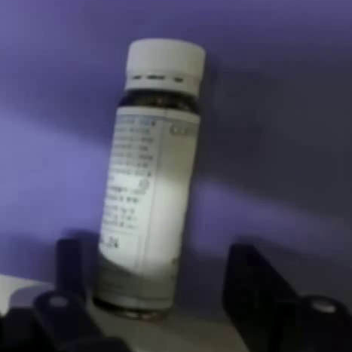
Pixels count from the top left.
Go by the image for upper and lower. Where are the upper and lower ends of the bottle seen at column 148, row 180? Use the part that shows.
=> column 169, row 39 and column 128, row 316
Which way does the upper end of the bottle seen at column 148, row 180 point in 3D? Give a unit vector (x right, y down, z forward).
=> [0.14, -0.99, -0.05]
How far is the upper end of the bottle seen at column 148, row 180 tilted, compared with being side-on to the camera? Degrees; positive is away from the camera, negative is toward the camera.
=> -4
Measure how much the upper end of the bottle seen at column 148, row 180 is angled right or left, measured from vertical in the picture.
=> Right by 8 degrees
